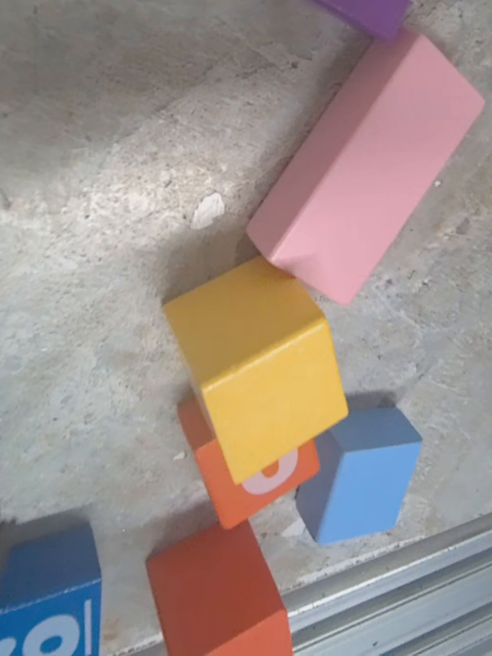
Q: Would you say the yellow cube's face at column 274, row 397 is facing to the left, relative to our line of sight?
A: No.
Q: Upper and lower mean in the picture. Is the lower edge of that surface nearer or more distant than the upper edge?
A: More distant.
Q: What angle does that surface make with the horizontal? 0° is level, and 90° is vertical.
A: 3°.
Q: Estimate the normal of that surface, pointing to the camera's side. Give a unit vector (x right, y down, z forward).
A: [0.35, 0.53, -0.77]
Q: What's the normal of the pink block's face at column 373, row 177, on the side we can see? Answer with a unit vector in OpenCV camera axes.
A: [0.36, 0.55, -0.75]
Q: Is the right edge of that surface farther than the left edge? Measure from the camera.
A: Yes.
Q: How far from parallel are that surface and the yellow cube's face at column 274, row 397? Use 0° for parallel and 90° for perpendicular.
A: 2°.
